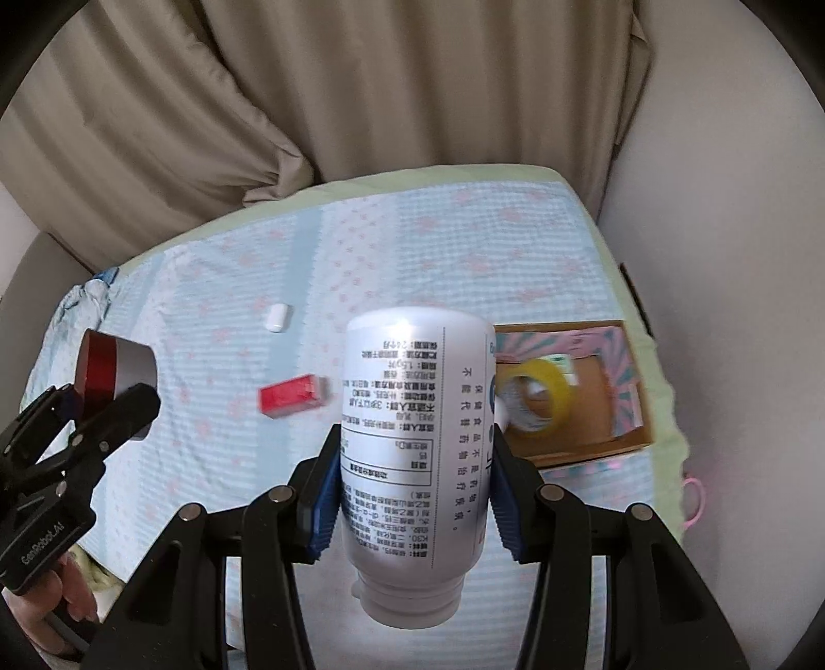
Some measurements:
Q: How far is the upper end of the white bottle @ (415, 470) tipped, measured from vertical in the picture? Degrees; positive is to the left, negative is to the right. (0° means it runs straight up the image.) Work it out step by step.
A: Ends: upper (422, 306); lower (407, 629)
Result: -3
